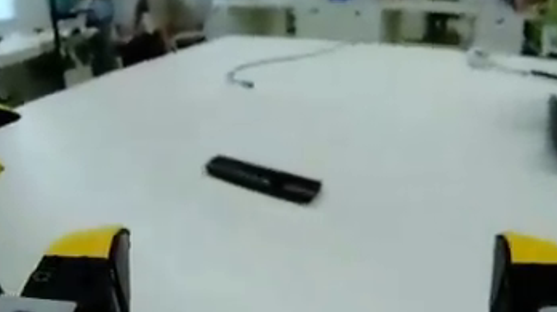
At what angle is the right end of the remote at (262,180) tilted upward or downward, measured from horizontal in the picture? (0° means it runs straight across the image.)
16° downward.
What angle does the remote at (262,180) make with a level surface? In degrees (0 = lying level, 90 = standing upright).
0°.
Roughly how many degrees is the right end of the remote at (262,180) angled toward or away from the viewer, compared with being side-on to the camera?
29° toward the viewer.
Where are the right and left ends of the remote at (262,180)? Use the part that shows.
(319,195) and (206,162)
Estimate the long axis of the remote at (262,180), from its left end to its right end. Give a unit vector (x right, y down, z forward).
(0.87, 0.21, -0.44)
